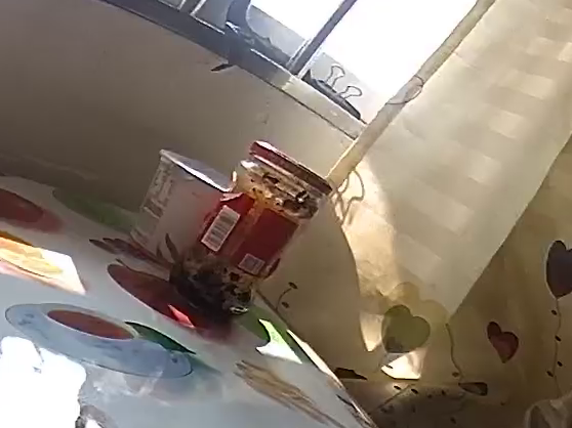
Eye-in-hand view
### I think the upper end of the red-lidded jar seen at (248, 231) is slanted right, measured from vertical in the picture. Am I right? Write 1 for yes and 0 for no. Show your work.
Ends: upper (298, 161); lower (198, 304)
Result: 1

